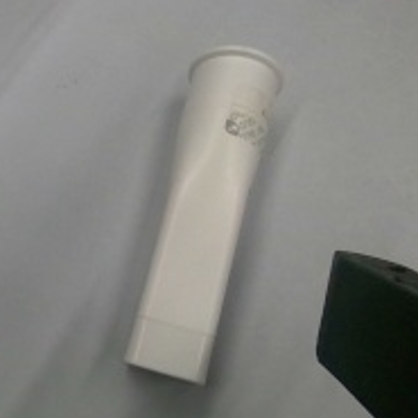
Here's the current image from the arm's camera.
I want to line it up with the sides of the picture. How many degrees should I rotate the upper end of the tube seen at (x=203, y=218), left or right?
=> turn it 13° left
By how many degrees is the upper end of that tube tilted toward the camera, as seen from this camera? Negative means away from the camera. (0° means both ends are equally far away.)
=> -17
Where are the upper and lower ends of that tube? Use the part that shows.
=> (x=243, y=47) and (x=166, y=374)
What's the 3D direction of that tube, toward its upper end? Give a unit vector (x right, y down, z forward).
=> [0.20, -0.94, 0.28]
